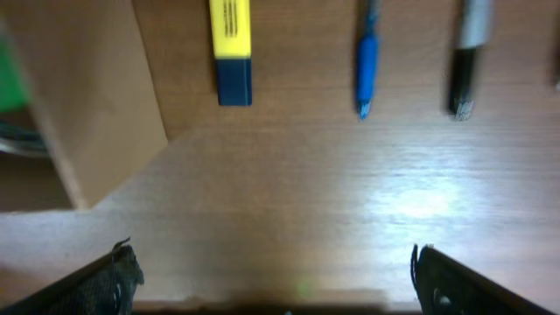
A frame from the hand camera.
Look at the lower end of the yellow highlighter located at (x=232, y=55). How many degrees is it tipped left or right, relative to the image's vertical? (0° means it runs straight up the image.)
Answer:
3° right.
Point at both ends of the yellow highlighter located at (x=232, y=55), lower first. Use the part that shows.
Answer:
(x=235, y=105) and (x=230, y=0)
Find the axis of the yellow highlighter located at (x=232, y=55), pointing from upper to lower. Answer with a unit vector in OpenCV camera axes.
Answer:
(-0.01, 0.92, 0.40)
